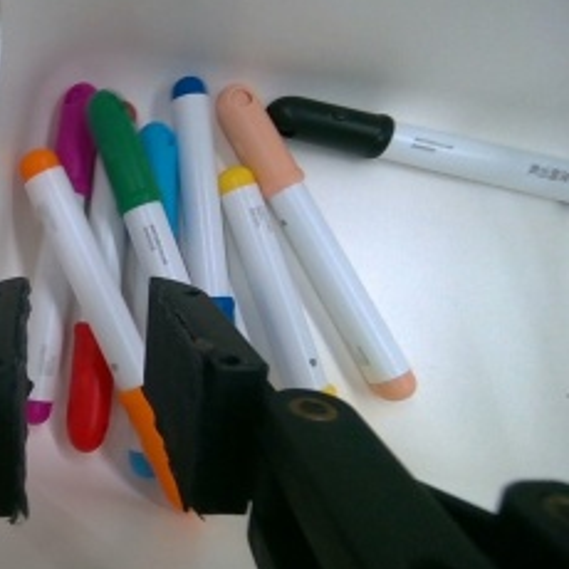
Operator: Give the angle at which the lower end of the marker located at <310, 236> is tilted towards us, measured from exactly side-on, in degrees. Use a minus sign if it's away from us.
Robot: -3
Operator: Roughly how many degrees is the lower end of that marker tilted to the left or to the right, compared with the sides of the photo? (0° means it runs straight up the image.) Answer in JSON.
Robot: {"direction": "right", "degrees": 30}
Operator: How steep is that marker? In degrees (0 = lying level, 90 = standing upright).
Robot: 1°
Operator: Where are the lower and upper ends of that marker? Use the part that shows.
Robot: <402, 398> and <226, 87>
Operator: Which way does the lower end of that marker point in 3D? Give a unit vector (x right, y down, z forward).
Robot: (0.45, 0.89, 0.10)
